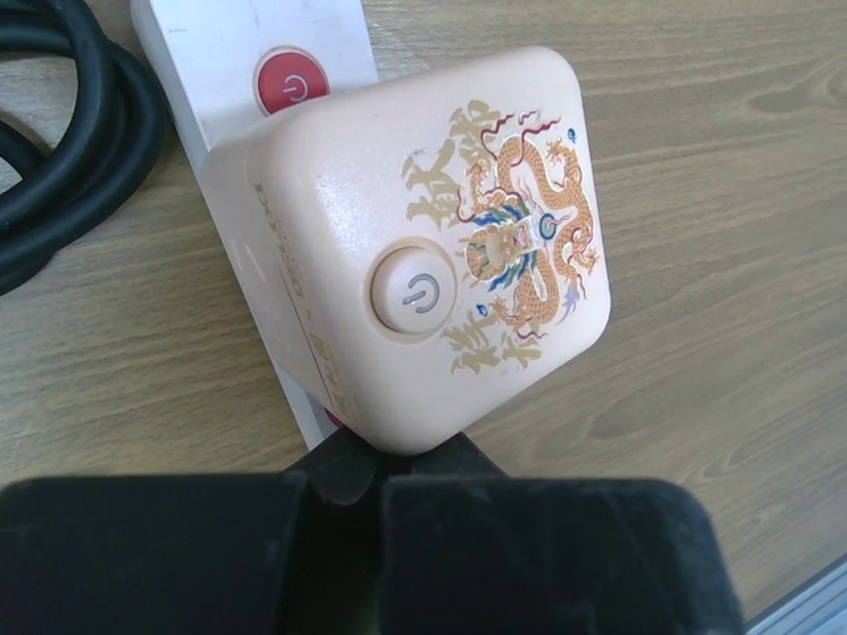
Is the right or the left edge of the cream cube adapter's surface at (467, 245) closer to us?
Left

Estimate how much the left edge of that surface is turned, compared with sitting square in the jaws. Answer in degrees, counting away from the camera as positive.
-30

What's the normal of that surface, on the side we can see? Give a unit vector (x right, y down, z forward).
x=0.49, y=0.13, z=-0.86

